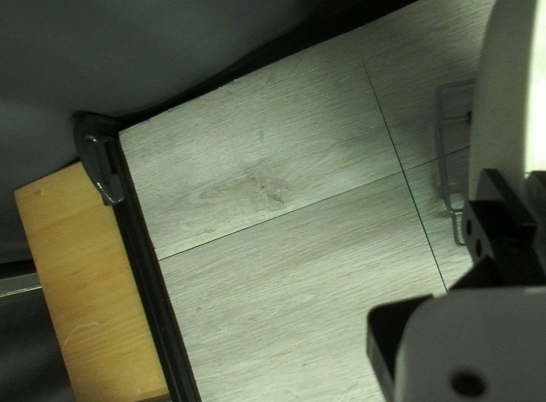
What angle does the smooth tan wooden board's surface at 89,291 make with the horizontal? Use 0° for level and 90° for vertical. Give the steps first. Normal (right, down, forward): (-0.36, 0.00, -0.93)
Up: (-0.36, 0.01, -0.93)
Result: 1°.
